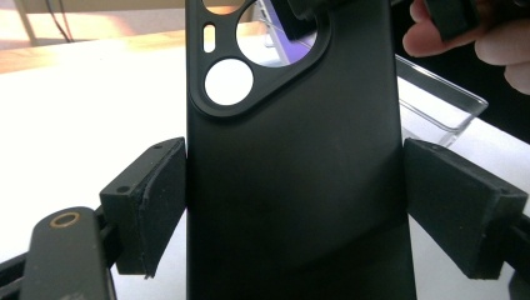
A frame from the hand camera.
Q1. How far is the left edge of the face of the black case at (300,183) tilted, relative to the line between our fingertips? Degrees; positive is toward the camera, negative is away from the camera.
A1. -3

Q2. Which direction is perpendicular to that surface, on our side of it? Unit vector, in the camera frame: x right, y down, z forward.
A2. [-0.05, -0.07, -1.00]

